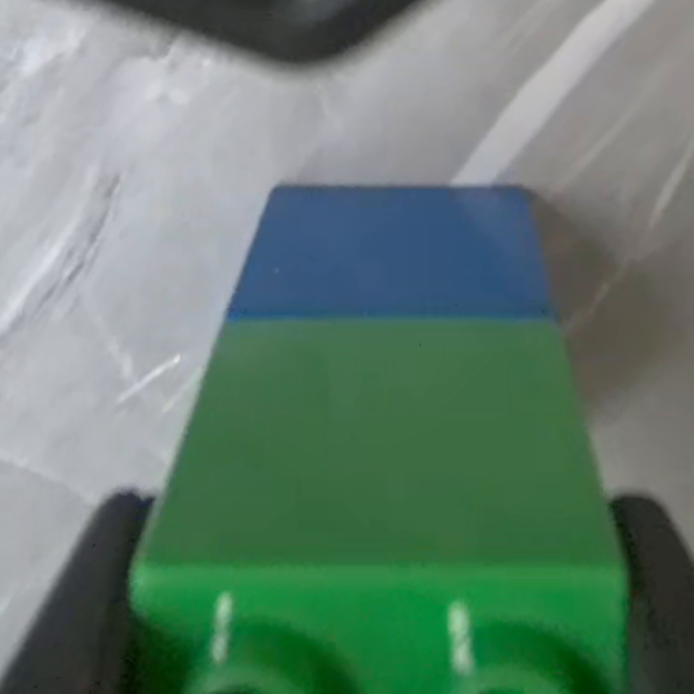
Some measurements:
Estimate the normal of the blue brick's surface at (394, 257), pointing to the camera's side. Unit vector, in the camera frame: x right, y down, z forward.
(-0.01, -0.92, -0.39)
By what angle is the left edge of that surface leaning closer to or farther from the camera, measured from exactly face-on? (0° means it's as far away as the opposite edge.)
farther by 1°
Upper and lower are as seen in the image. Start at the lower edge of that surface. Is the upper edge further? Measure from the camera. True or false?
true
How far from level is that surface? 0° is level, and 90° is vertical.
90°
